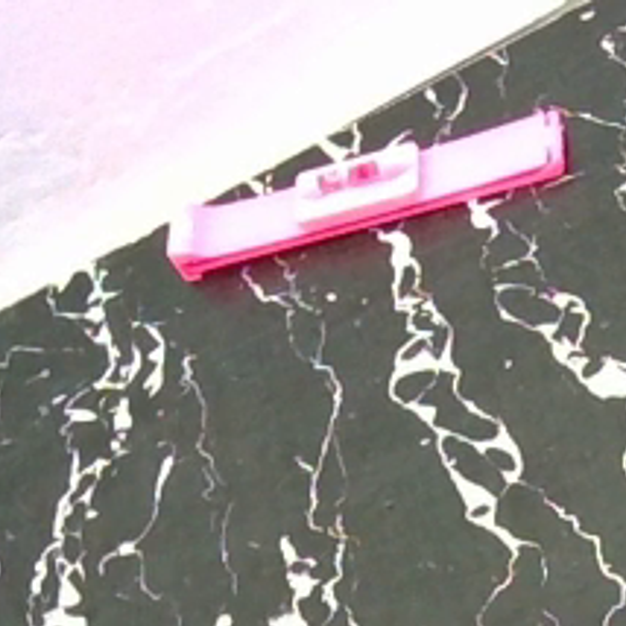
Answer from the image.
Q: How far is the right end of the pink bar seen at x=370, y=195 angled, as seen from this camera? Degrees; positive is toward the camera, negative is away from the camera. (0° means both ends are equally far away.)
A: 18
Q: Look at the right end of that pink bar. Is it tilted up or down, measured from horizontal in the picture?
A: Up.
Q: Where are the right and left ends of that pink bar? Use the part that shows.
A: x=568, y=141 and x=167, y=251
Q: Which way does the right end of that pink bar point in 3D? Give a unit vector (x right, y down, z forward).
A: (0.89, -0.26, -0.37)
